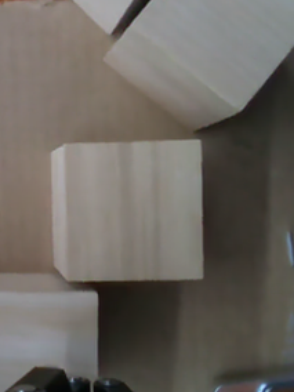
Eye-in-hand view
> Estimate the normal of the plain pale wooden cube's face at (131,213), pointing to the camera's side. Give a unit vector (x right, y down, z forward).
(0.25, 0.02, -0.97)
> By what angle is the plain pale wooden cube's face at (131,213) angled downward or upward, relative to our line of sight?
3° down
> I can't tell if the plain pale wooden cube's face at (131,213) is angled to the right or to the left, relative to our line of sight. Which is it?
Right
